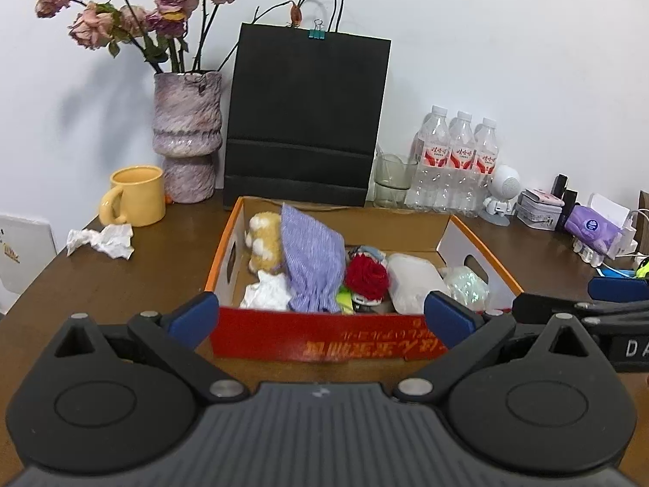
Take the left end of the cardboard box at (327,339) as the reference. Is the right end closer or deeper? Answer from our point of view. Deeper
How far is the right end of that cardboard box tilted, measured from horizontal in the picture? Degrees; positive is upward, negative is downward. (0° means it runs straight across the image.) -2
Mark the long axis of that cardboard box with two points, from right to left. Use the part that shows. (445,337) and (210,330)
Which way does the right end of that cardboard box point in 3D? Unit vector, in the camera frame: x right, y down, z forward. [0.98, 0.08, 0.16]
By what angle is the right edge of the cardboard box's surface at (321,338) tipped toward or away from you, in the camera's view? 7° away from me
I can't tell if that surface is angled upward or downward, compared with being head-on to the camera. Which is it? Downward
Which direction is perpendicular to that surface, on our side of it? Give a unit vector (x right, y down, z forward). [0.08, 0.56, -0.82]
